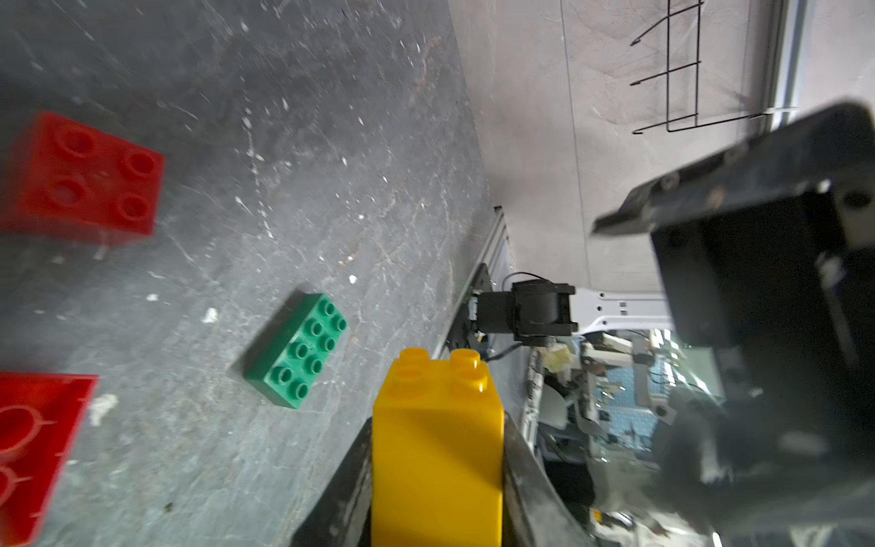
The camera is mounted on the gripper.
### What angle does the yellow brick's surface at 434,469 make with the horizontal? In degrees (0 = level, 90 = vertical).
65°

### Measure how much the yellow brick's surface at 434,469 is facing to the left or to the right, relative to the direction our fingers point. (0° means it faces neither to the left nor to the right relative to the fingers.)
2° left

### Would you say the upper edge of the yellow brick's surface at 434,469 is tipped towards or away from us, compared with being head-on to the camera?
Towards

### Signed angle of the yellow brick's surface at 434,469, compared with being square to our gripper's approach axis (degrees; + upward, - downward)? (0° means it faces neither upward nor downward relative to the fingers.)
22

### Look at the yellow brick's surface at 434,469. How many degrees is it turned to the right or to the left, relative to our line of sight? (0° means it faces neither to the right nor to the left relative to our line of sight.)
3° left

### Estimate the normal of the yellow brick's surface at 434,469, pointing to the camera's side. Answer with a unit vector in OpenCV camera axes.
x=-0.03, y=0.12, z=-0.99

